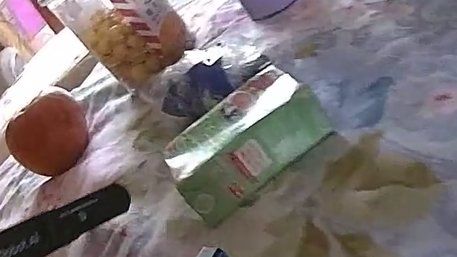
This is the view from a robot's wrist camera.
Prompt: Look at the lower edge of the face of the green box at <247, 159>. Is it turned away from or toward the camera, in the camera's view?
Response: away

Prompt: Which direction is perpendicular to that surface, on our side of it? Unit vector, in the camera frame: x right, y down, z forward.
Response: (0.17, 0.27, -0.95)

